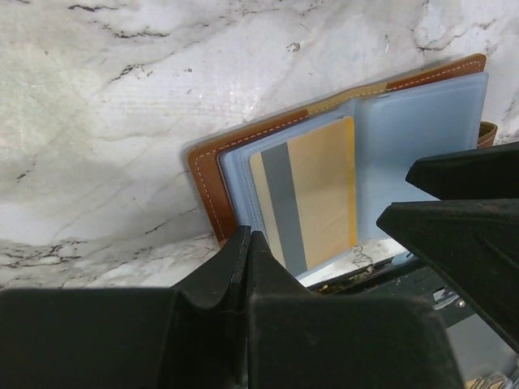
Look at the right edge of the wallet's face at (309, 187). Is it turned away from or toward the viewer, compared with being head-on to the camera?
away

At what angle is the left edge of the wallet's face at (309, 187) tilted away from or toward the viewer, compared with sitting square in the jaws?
24 degrees toward

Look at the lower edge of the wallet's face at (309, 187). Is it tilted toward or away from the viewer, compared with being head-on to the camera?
away

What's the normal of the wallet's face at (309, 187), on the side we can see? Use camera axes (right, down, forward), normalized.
x=0.41, y=0.45, z=-0.79

